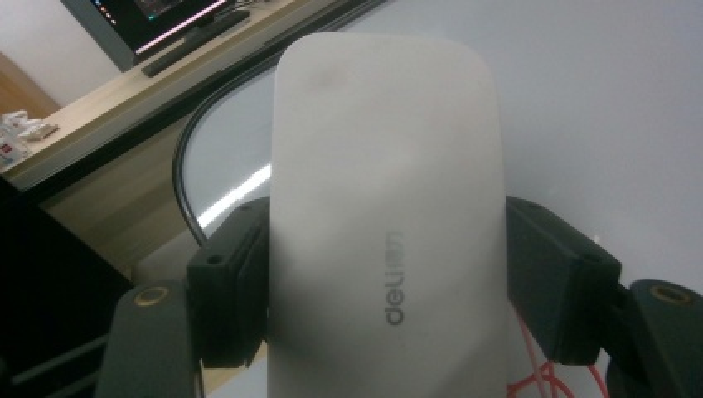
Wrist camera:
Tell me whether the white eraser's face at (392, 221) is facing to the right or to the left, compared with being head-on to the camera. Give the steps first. Normal (right, down, forward): [0.11, -0.14, -0.98]
Result: To the right
